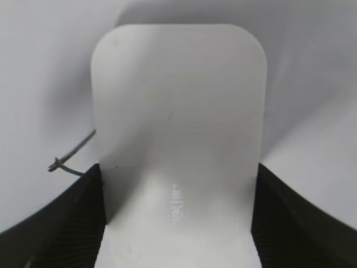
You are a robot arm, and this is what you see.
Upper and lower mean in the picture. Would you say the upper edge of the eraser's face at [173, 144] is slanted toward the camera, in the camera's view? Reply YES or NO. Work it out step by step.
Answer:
Normal (right, down, forward): [-0.01, 0.34, -0.94]
Result: YES
